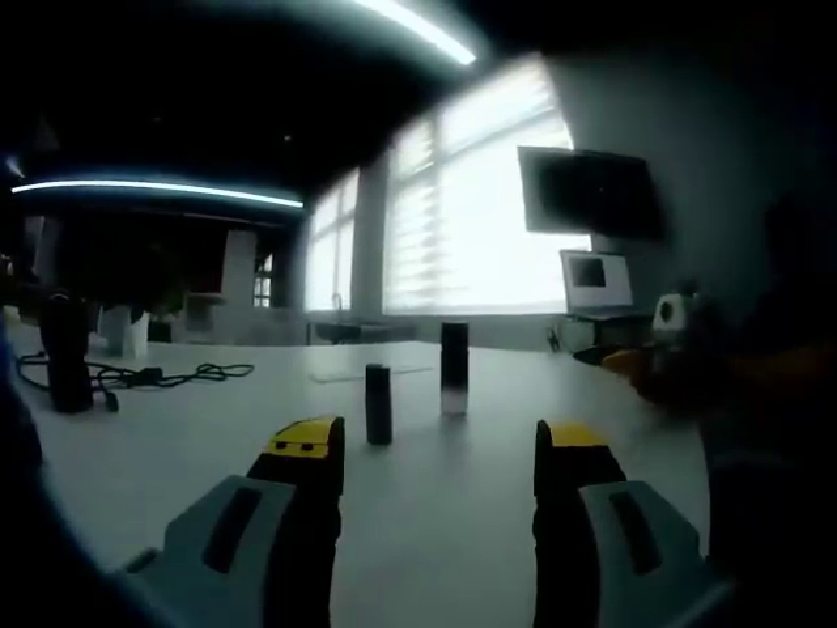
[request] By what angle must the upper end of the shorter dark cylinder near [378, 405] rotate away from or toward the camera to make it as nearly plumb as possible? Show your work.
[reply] Ends: upper [378, 365]; lower [380, 444]
Axis, lower to upper (right, down, forward): [0.02, -1.00, -0.02]
Up: [-0.01, -1.00, 0.02]
Result: turn it 3 degrees away from the camera
